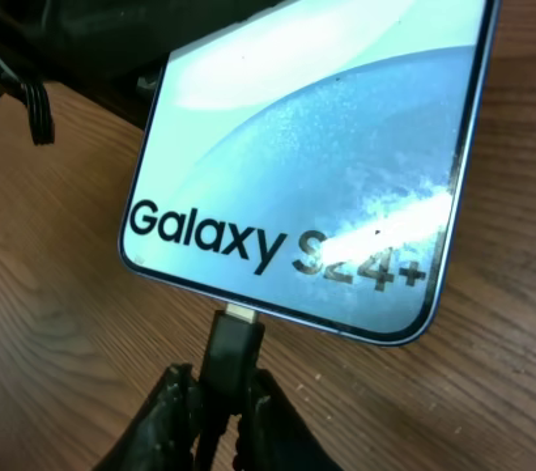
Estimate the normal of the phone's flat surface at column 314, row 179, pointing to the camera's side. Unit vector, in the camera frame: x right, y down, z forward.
[-0.36, -0.16, -0.92]
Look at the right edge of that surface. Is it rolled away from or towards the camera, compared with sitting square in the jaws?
Towards the camera
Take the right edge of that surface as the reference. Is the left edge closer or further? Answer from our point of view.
Further
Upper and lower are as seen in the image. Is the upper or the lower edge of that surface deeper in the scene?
The upper edge
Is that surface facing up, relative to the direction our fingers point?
Yes
